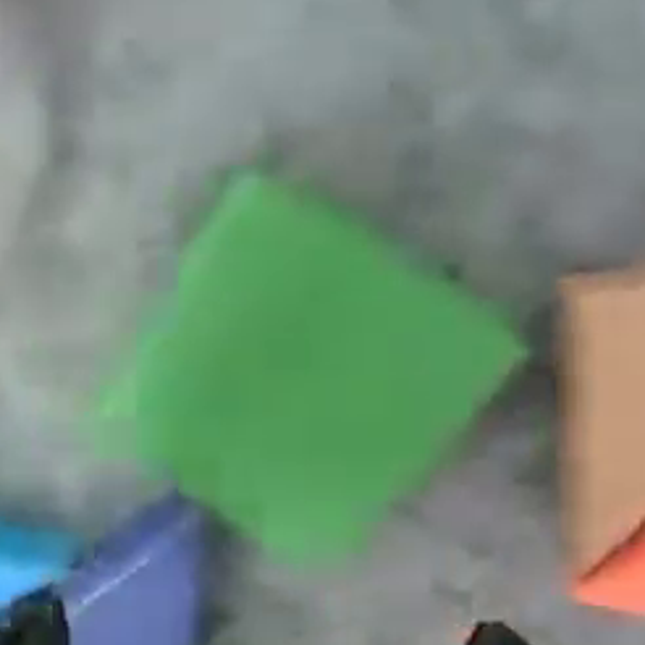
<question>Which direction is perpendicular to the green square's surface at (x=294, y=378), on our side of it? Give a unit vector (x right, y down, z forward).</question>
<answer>x=0.09, y=0.41, z=-0.91</answer>
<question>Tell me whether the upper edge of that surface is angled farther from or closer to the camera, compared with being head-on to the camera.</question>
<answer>closer</answer>
